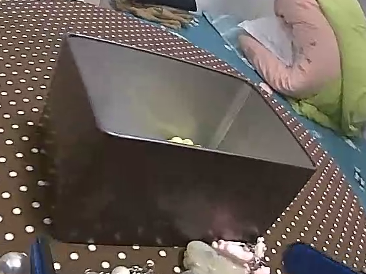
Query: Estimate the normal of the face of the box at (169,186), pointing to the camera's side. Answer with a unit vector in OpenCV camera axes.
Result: (0.37, 0.63, -0.69)
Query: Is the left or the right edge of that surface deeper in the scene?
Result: right
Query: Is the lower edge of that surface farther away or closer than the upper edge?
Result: farther away
